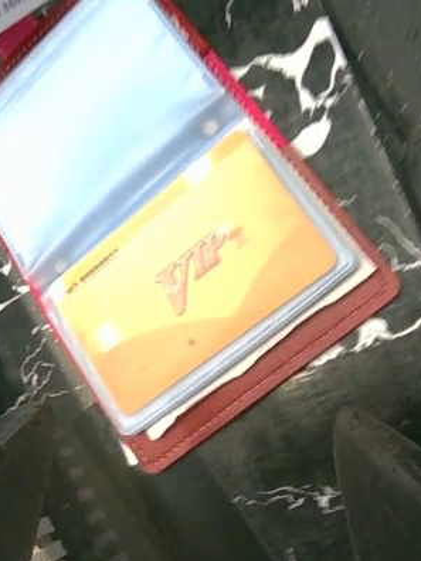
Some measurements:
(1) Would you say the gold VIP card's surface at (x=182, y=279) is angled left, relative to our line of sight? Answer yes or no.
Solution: yes
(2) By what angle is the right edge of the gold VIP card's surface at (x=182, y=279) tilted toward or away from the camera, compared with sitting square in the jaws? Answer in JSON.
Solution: {"direction": "toward", "degrees": 20}
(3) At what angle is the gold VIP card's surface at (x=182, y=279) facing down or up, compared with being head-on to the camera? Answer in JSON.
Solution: {"direction": "up", "degrees": 7}
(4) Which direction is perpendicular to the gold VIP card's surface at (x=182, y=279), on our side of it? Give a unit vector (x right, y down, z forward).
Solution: x=-0.33, y=-0.12, z=-0.94
